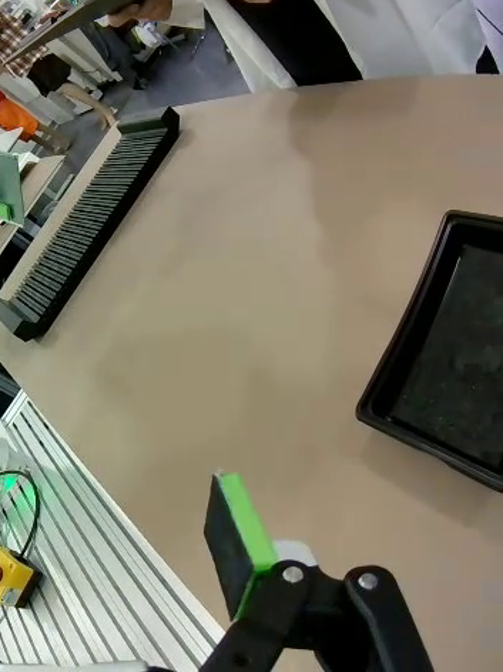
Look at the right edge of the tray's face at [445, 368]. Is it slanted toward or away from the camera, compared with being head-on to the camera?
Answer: Toward.
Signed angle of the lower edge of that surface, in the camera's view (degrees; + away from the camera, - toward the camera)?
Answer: -29
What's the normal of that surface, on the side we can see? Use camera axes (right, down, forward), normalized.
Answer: x=-0.57, y=-0.50, z=-0.65
